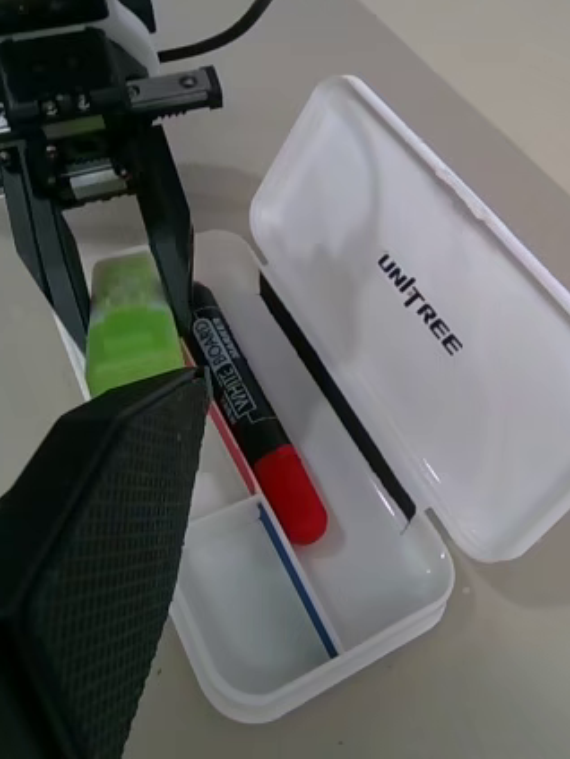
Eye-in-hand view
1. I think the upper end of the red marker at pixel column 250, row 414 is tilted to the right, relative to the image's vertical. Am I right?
No.
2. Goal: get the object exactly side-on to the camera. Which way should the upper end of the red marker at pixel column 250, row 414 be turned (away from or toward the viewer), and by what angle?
Turn it toward the viewer by 30°.
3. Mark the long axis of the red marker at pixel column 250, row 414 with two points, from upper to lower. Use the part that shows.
column 186, row 287 and column 314, row 541
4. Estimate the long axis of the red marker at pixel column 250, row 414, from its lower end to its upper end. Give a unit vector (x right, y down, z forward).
[-0.42, -0.76, 0.50]
